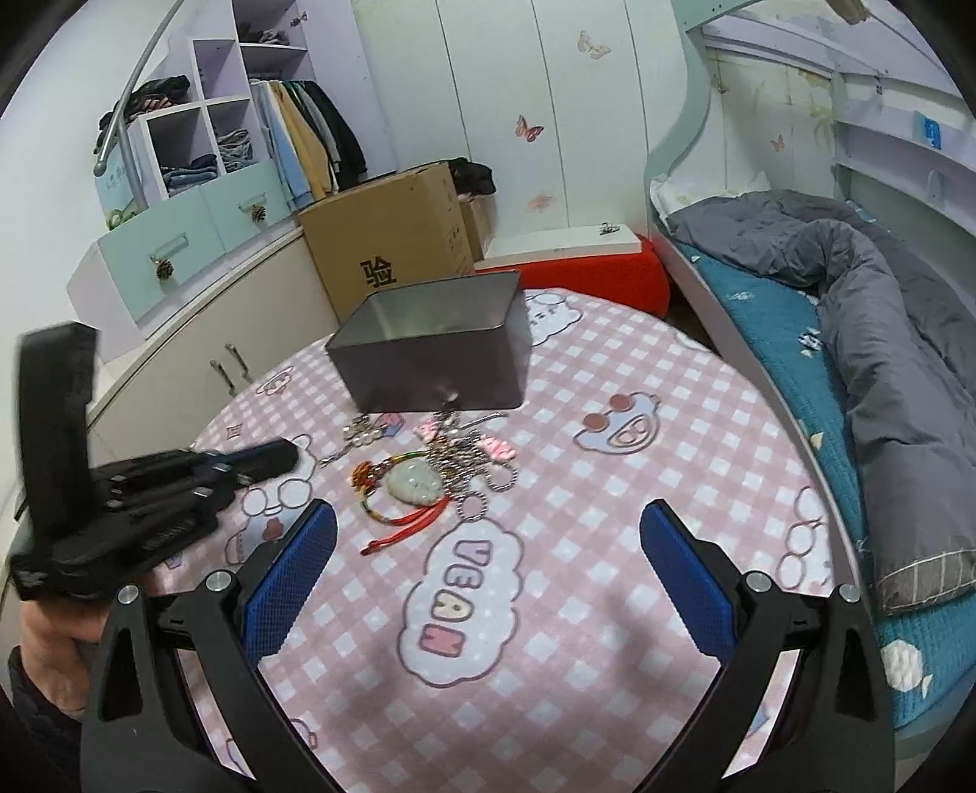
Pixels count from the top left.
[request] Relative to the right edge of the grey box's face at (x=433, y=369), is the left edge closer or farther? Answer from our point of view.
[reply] Farther
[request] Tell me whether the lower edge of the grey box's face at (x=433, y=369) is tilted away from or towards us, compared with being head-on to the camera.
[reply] Away from us
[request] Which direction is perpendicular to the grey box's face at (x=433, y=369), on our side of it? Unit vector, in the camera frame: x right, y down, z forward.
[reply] x=-0.17, y=0.67, z=-0.73
